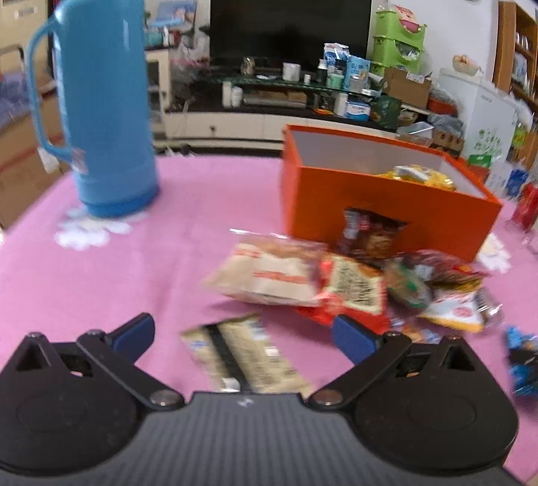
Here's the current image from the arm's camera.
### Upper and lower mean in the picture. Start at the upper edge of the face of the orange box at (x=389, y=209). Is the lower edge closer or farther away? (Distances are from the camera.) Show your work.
Normal (right, down, forward): (-0.01, 0.64, -0.77)
Result: farther away

